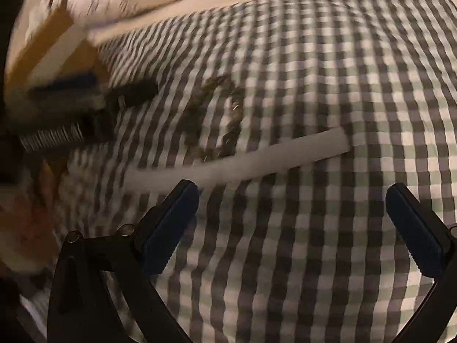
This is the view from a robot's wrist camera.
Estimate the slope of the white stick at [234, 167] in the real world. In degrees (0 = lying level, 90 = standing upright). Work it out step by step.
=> Ends: left [121, 187]; right [347, 140]
Axis, right to left (right, down, forward): x=-0.92, y=0.20, z=0.33
Up: x=-0.38, y=-0.32, z=-0.87
Result: 0 deg
